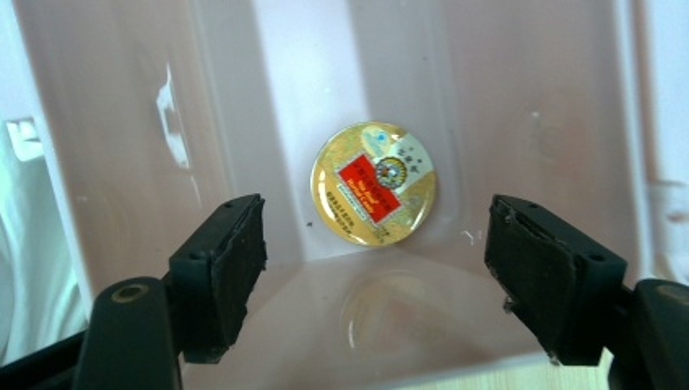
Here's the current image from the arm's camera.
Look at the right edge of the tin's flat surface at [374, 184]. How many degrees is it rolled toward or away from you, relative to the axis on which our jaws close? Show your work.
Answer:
Normal (right, down, forward): x=0.04, y=0.08, z=-1.00
Line between the fingertips: x=1.00, y=0.01, z=0.01
Result: 2 degrees away from me.
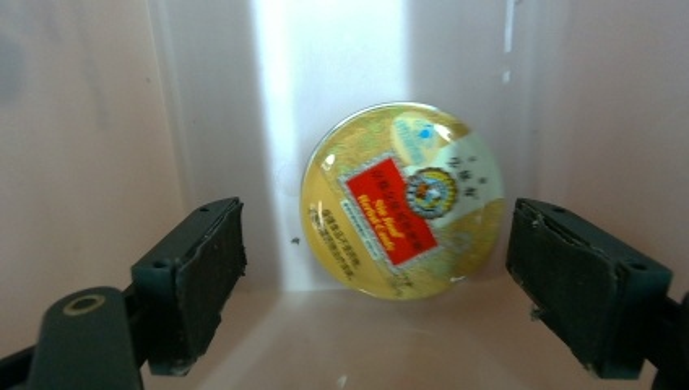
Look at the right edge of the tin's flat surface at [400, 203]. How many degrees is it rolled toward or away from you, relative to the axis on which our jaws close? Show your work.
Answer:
Normal (right, down, forward): x=-0.02, y=0.23, z=-0.97
Line between the fingertips: x=1.00, y=0.01, z=0.01
Result: 2 degrees toward me.
